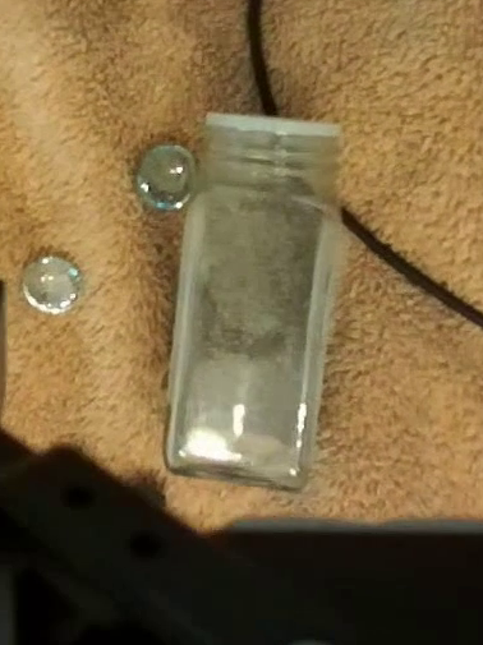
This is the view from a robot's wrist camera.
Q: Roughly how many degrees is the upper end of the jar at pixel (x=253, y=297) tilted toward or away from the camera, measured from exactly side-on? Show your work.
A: Ends: upper (x=273, y=117); lower (x=233, y=482)
Axis, lower to upper (right, down, forward): [0.11, -0.96, -0.24]
Result: 13° toward
